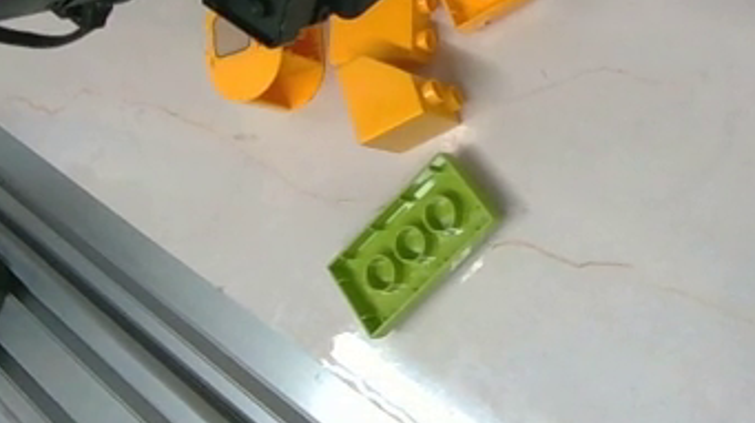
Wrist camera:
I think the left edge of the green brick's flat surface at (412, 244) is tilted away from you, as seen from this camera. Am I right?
yes

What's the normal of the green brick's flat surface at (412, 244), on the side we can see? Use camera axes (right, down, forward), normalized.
[-0.52, -0.08, -0.85]

